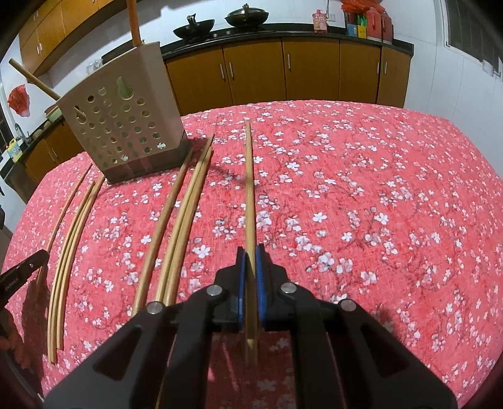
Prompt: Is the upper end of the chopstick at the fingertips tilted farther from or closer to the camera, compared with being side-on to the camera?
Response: farther

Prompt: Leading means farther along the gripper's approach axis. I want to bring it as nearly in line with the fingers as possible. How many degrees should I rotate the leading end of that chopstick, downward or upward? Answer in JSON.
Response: {"turn": "down", "degrees": 35}

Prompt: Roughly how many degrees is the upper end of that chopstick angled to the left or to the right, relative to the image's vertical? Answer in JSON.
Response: {"direction": "left", "degrees": 1}

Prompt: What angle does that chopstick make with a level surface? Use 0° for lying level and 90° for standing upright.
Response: 0°

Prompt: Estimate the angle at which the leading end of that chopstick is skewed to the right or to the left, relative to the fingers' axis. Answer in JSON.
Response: {"direction": "left", "degrees": 1}

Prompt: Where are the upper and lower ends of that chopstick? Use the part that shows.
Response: (248, 121) and (253, 366)

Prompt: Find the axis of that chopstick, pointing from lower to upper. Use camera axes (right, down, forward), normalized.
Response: x=-0.02, y=-0.76, z=0.65

